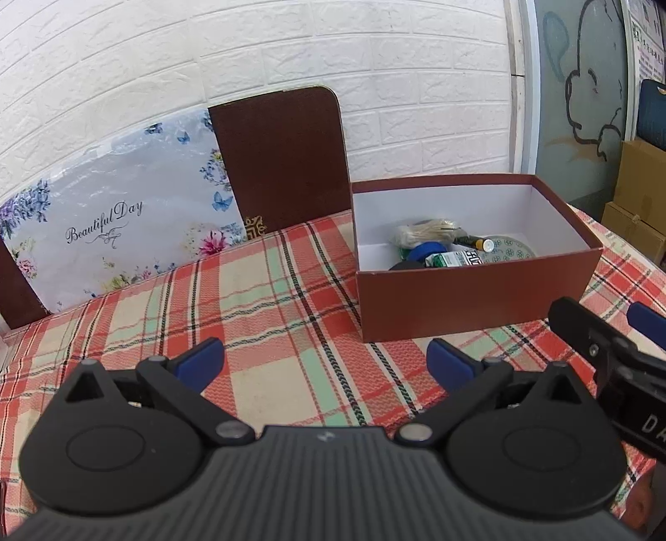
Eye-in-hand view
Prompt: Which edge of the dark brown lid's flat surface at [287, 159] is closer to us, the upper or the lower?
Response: the upper edge

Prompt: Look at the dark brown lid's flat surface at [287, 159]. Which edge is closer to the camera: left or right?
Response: the left edge

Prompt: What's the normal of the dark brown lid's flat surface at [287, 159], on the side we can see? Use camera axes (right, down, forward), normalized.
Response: [0.34, 0.49, -0.80]

